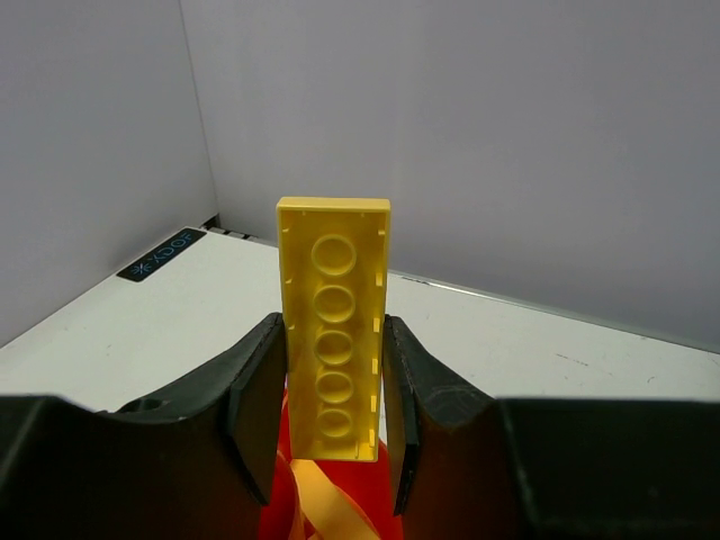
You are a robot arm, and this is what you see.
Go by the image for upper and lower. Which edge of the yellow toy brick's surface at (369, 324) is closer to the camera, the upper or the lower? Upper
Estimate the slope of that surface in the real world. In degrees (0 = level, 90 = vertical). 79 degrees
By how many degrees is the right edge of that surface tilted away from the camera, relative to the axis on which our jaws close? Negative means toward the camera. 2
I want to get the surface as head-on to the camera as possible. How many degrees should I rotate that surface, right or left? Turn it left by 4 degrees
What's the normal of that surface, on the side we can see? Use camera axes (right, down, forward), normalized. [0.03, 0.41, -0.91]
